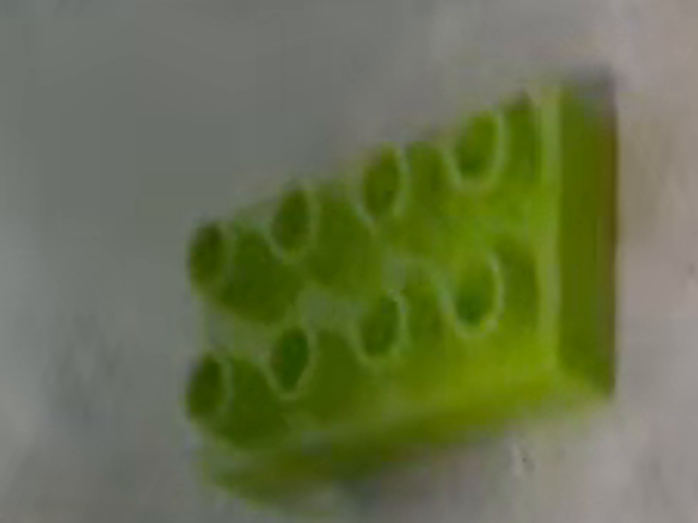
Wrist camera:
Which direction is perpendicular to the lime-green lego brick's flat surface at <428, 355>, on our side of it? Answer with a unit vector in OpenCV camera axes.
[-0.73, -0.27, -0.62]

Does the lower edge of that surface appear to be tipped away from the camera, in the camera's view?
Nope.

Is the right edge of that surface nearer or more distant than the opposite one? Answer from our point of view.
Nearer.

